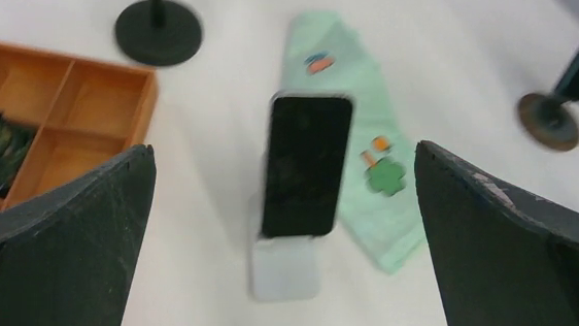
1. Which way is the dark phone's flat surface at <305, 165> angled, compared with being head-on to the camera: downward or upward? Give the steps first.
Normal (right, down, forward): x=0.18, y=0.54, z=-0.82
Result: downward
